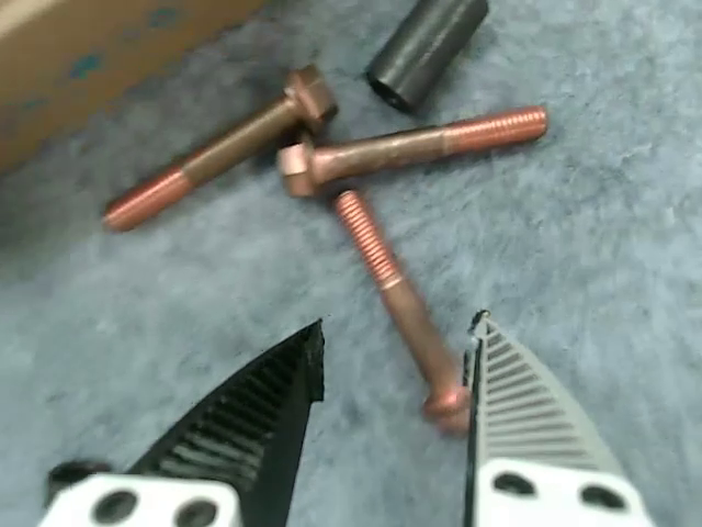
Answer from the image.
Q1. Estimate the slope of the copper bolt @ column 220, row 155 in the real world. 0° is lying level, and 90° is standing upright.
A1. 5°

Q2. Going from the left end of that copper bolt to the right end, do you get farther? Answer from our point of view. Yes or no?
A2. no

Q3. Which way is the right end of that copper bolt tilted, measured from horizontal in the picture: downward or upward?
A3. up

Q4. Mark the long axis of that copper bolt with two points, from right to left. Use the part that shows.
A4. column 327, row 86 and column 108, row 227

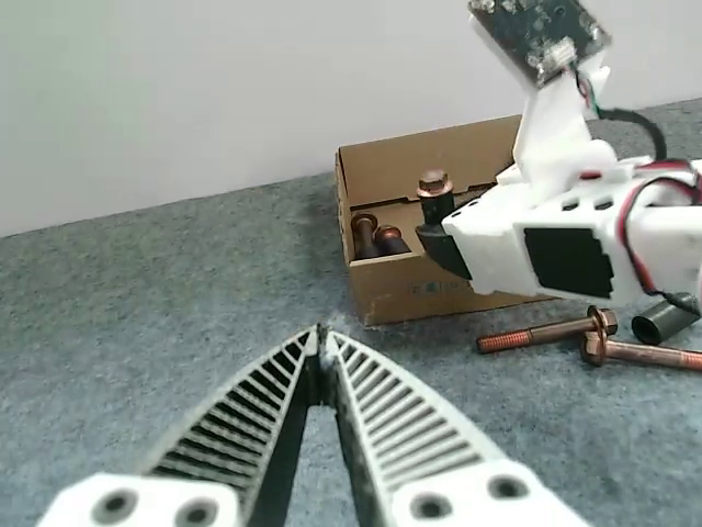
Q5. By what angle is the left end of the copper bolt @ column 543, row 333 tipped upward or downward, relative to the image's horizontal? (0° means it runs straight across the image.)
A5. 12° down

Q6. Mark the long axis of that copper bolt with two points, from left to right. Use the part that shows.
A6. column 477, row 347 and column 615, row 318

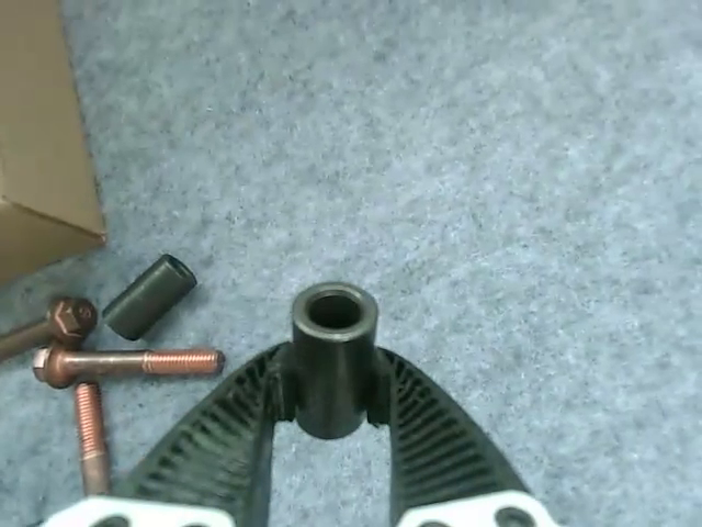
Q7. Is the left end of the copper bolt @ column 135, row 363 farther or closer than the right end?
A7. farther

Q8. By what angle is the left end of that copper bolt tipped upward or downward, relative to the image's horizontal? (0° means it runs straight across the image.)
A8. 2° down

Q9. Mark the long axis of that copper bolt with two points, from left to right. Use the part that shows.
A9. column 33, row 367 and column 224, row 360

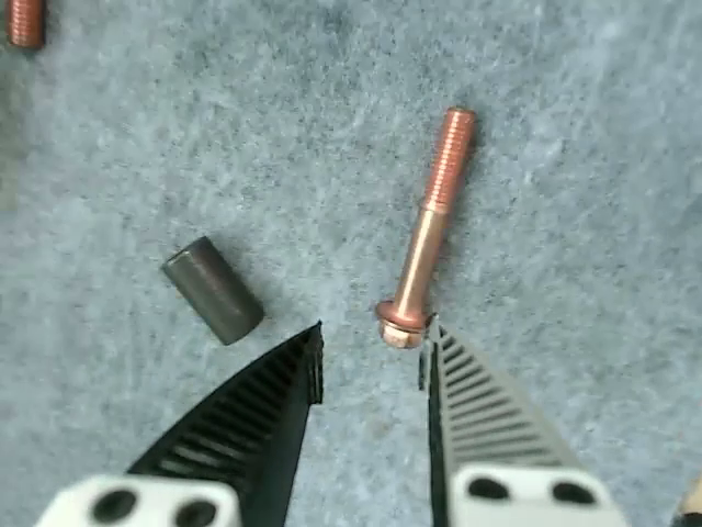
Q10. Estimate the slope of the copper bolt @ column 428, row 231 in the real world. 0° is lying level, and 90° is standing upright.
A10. 4°

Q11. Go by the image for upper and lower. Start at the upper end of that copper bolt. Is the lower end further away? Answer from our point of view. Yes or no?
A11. yes

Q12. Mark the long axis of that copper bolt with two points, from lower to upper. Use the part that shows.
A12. column 393, row 346 and column 466, row 109

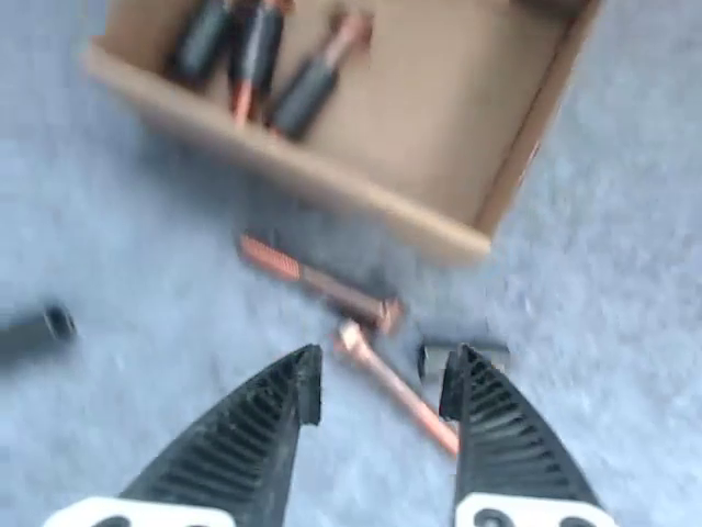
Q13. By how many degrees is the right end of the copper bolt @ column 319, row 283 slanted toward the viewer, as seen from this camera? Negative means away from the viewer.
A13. 6

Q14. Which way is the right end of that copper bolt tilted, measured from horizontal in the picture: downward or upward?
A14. down

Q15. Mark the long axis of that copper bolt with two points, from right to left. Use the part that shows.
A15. column 398, row 323 and column 238, row 242

